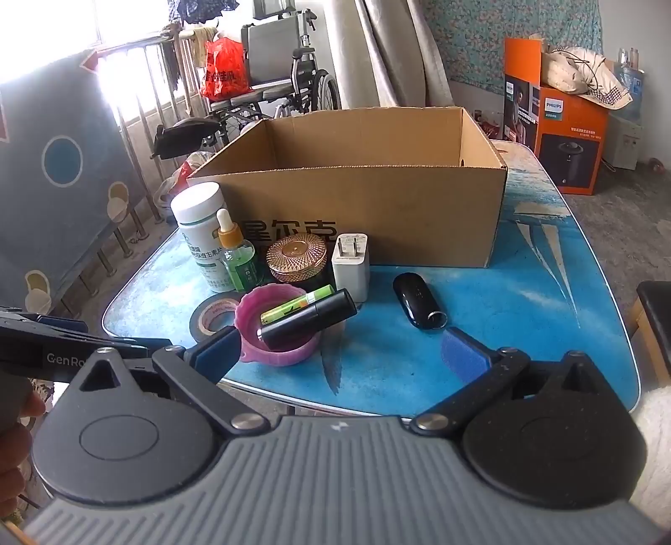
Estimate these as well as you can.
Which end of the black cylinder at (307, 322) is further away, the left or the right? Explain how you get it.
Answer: Ends: right (351, 298); left (263, 345)
Axis, left to right (right, down, forward): (0.87, -0.49, -0.09)
Result: left
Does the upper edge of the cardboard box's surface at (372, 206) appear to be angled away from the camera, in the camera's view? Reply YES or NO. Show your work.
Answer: Normal (right, down, forward): (-0.19, 0.69, -0.69)
Result: NO
